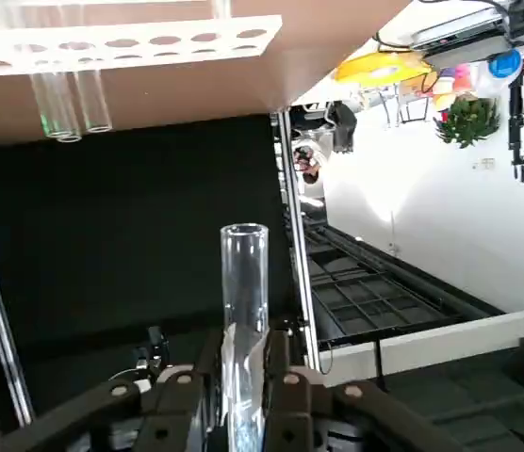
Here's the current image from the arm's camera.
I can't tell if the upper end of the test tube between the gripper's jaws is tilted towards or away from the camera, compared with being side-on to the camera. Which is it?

Towards the camera.

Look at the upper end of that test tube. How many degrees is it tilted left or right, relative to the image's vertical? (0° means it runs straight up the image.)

Right by 1 deg.

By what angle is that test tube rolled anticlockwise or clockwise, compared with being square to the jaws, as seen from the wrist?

Clockwise by 2 deg.

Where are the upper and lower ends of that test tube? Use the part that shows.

<246, 223> and <243, 451>

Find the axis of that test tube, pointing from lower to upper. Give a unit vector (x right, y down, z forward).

x=0.02, y=-1.00, z=-0.08

